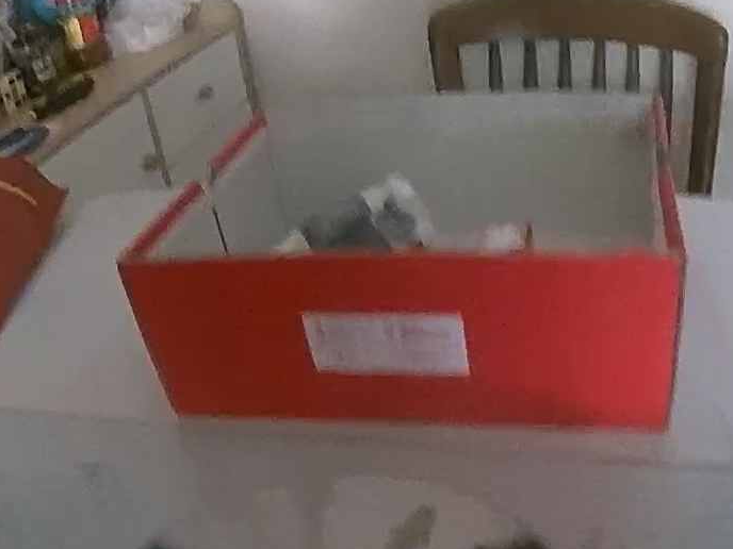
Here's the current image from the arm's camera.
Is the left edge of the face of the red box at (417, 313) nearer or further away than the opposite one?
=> further away
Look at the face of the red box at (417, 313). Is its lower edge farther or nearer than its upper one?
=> farther
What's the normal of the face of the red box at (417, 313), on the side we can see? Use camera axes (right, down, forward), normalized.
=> [-0.24, 0.58, -0.78]
